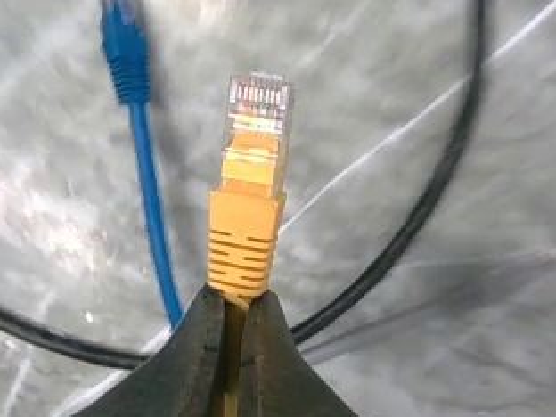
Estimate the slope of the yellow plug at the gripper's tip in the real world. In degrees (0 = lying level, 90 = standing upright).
2°
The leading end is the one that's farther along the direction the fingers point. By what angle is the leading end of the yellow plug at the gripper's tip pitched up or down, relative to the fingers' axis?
up by 45°
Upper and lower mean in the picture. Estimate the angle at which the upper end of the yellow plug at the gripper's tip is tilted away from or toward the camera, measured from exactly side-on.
toward by 3°
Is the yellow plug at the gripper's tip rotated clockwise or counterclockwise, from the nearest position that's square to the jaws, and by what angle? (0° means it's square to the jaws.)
clockwise by 12°
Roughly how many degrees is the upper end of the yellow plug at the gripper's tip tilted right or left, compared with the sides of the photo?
right by 8°
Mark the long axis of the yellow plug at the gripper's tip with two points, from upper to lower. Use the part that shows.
(x=267, y=75) and (x=233, y=306)
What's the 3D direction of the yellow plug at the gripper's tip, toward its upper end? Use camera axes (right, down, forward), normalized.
x=0.15, y=-0.99, z=-0.07
